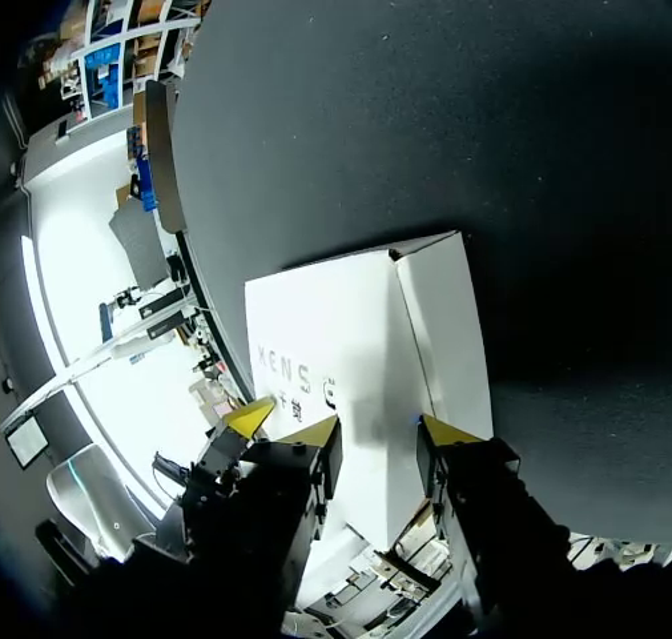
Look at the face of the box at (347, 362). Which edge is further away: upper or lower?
Lower.
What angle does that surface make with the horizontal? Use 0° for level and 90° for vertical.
14°.
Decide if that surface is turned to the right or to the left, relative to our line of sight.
Left.
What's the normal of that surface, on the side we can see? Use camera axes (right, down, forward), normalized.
(-0.83, 0.17, -0.53)
